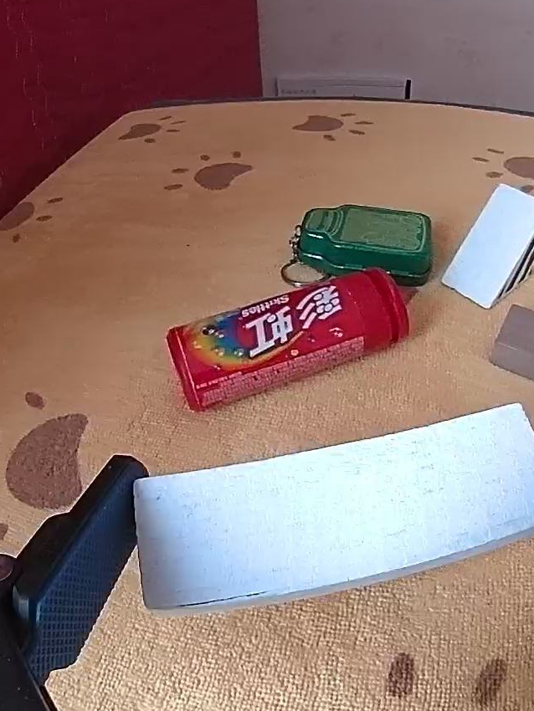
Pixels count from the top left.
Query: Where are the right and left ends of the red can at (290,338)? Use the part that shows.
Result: (402,298) and (178,378)
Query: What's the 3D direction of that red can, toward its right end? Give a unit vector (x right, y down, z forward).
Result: [0.92, -0.33, 0.19]
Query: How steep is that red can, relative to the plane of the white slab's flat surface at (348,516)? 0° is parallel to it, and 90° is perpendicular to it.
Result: 5°
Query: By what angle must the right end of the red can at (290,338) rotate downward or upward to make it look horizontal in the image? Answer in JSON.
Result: {"turn": "down", "degrees": 20}
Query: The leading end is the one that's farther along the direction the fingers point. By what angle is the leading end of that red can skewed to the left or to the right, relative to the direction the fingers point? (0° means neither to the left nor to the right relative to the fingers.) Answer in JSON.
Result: {"direction": "right", "degrees": 65}
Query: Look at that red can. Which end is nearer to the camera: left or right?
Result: Left
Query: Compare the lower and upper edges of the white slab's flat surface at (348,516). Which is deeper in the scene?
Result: Upper
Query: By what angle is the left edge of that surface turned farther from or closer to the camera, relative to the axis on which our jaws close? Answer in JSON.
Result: {"direction": "none", "degrees": 0}
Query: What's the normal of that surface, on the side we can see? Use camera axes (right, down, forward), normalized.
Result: [-0.11, -0.53, -0.84]
